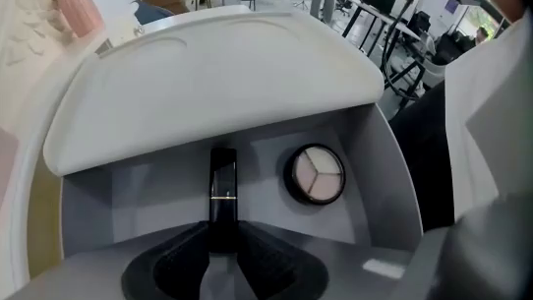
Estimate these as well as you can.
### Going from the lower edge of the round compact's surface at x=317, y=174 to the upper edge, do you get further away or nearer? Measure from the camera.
further away

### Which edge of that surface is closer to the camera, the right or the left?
the left edge

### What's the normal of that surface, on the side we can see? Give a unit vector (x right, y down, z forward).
(0.22, -0.36, -0.91)

